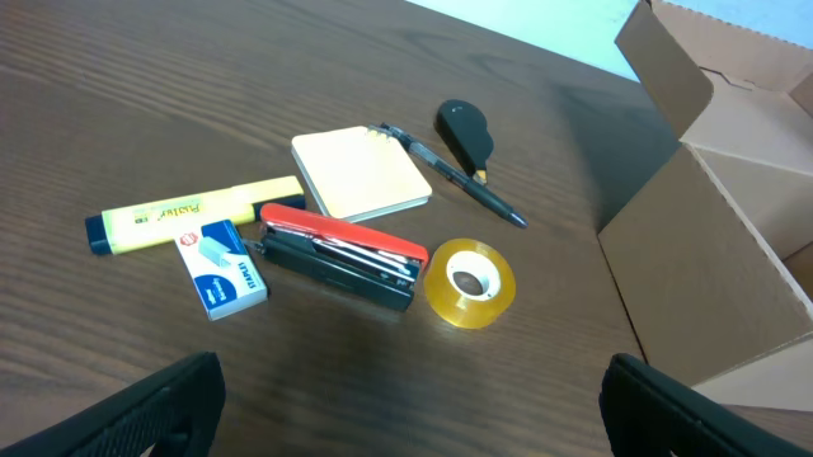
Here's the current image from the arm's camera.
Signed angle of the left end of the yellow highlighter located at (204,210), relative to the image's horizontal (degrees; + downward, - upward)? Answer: 15
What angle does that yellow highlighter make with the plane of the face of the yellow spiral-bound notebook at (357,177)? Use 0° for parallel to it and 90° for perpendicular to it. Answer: 0°.
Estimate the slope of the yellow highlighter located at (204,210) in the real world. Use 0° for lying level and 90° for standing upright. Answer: 2°.
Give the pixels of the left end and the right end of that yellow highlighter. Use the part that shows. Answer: (87,240) and (301,184)
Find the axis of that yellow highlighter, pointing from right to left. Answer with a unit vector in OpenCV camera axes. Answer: (-0.82, 0.30, -0.48)
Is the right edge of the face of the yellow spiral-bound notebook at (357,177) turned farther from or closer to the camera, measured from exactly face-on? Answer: Farther.
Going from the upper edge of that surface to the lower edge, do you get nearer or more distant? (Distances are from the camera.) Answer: Nearer.
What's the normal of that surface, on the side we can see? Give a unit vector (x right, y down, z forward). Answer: (0.25, -0.58, -0.77)
